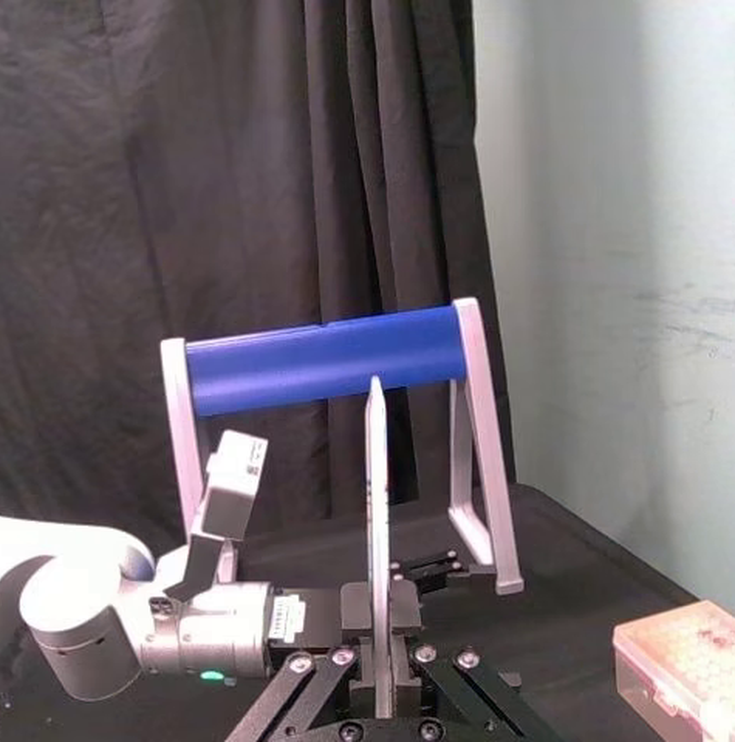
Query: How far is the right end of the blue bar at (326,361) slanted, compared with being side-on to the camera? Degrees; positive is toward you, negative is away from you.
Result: -5
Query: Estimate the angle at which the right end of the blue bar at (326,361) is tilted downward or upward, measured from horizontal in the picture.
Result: upward by 11 deg
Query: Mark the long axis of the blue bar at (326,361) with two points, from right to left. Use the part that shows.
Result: (460,336) and (191,386)
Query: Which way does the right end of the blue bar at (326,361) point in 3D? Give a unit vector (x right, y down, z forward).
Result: x=0.97, y=-0.18, z=0.14
